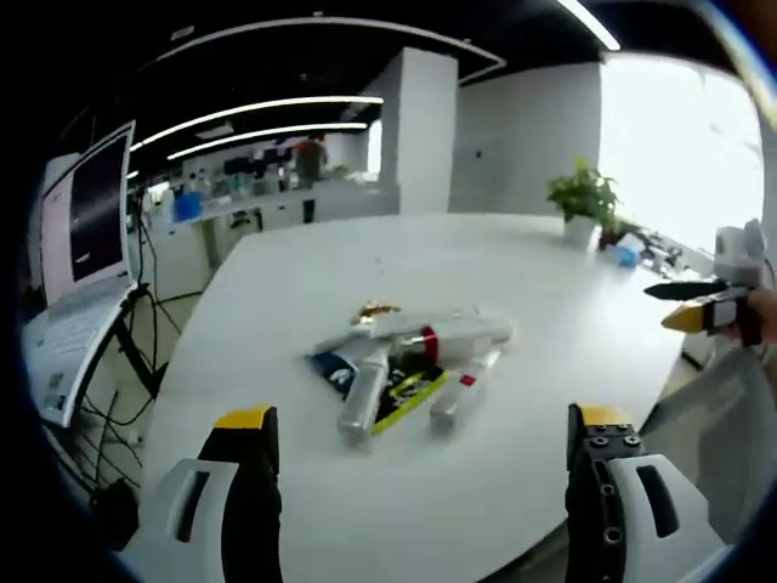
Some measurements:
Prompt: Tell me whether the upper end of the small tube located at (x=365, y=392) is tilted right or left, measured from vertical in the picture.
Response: right

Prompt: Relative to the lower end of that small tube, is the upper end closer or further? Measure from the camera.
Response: further

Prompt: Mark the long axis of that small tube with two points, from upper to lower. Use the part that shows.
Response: (x=383, y=341) and (x=349, y=443)

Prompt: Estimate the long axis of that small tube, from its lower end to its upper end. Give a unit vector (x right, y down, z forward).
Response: x=0.21, y=-0.48, z=0.85

